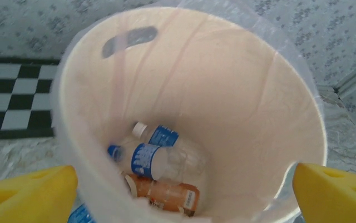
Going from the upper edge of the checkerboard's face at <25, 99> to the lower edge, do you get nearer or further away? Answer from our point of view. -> nearer
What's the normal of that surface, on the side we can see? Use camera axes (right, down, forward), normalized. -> (0.24, -0.54, -0.81)
